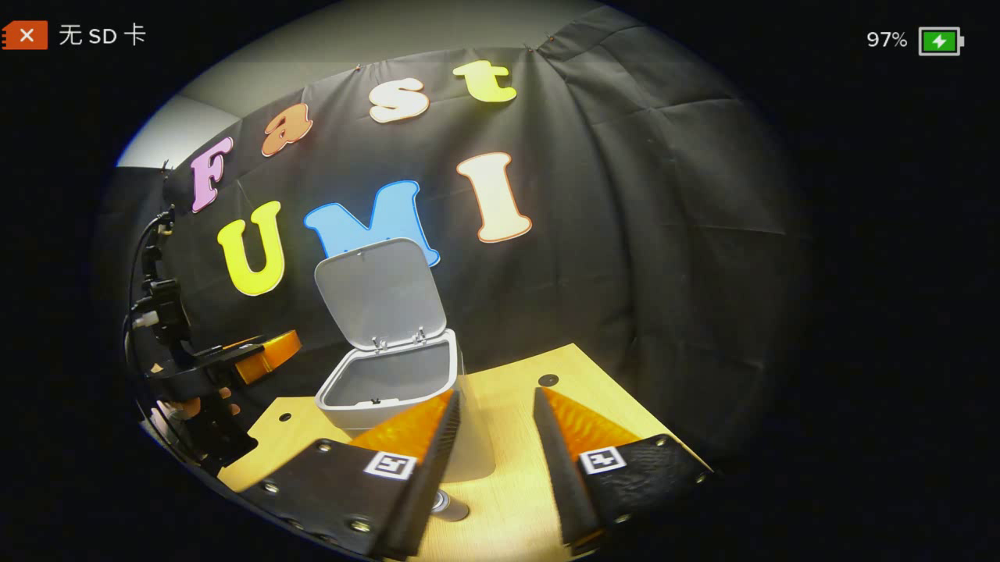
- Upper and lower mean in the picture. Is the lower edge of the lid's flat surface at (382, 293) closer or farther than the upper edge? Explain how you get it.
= Normal (right, down, forward): x=0.22, y=0.27, z=-0.94
Result: Farther.
